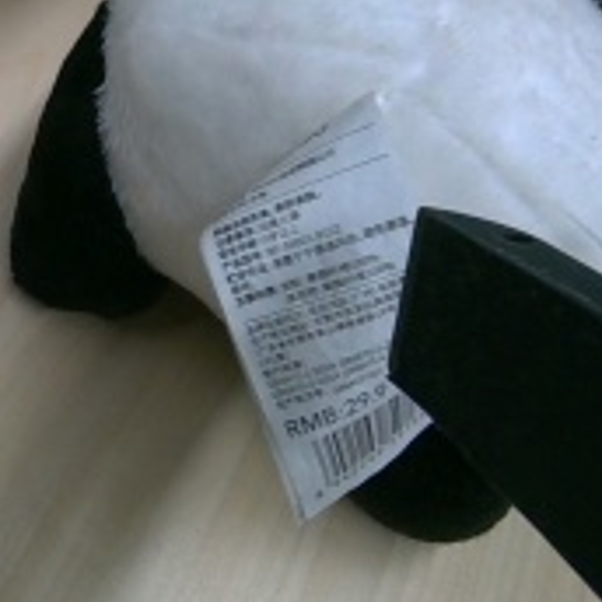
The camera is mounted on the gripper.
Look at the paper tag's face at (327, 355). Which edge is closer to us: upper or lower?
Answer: the upper edge
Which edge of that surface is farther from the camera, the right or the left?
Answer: the right edge
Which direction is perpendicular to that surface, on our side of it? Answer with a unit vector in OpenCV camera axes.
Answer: [0.19, 0.27, -0.94]
